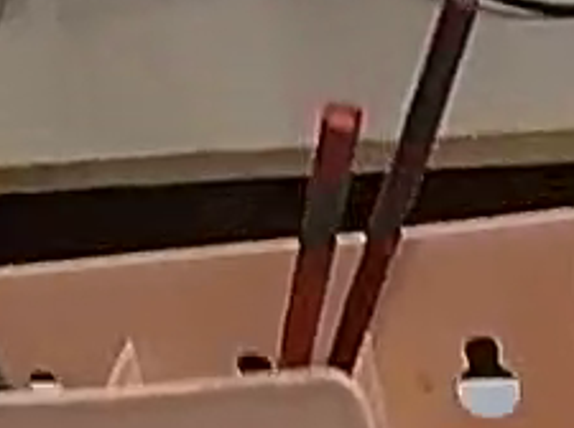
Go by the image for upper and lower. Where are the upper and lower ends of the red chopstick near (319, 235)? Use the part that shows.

(345, 102) and (292, 369)

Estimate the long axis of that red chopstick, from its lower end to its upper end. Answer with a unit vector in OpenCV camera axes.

x=0.15, y=-0.81, z=-0.57

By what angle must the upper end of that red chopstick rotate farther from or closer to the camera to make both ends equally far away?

Turn it farther from the camera by 36°.

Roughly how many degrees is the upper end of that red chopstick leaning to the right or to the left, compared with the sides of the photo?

Right by 11°.

